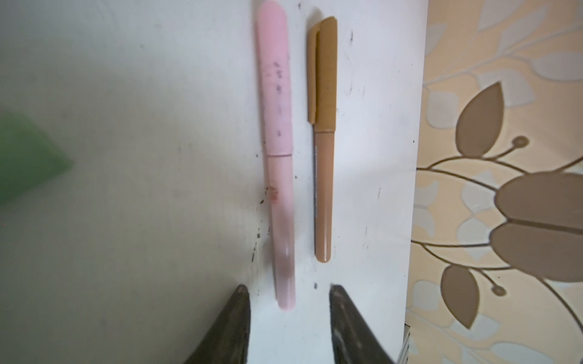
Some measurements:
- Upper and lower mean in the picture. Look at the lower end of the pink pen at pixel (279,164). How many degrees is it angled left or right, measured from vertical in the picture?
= 3 deg right
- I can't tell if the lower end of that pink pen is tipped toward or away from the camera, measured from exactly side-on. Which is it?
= away
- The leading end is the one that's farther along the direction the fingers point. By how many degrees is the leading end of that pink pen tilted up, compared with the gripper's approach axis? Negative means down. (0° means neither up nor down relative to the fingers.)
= 75
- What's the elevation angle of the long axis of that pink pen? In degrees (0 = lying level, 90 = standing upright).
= 0 deg
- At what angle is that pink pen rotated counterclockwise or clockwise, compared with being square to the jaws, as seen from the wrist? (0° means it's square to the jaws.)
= 3 deg counterclockwise
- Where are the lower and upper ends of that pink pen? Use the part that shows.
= (287,309) and (270,1)
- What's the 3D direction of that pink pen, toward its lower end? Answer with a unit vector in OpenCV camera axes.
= [0.05, 0.98, 0.21]
